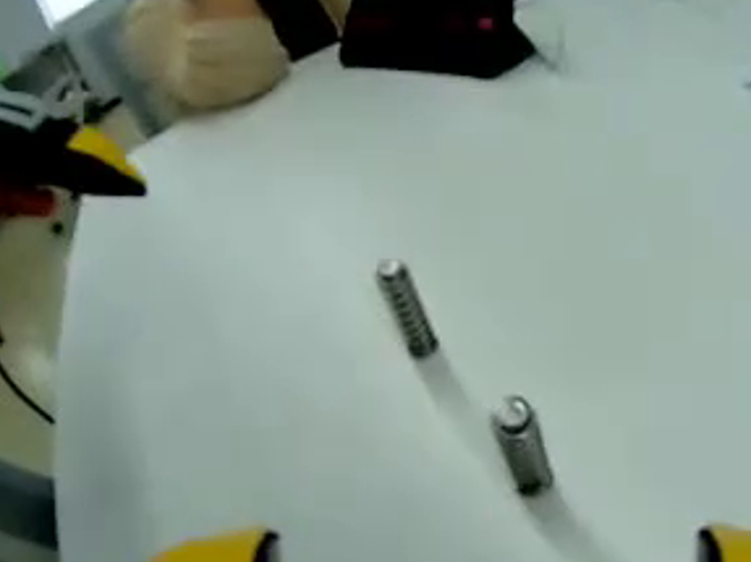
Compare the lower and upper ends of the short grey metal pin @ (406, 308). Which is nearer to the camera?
upper
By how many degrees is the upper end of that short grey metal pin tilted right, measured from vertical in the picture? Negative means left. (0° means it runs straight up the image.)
-24
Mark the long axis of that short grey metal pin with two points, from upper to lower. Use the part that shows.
(386, 261) and (428, 355)
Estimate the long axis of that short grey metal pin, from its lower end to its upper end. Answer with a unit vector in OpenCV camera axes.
x=-0.33, y=-0.70, z=-0.63
